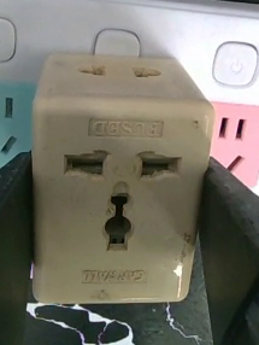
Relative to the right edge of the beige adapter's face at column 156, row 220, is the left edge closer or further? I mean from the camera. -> closer
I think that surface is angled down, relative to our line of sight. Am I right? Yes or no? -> yes
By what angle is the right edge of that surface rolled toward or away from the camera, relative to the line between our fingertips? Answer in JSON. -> {"direction": "away", "degrees": 4}
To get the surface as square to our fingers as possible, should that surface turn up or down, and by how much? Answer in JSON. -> {"turn": "down", "degrees": 31}
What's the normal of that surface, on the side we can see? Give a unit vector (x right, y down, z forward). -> (0.08, 0.46, -0.89)
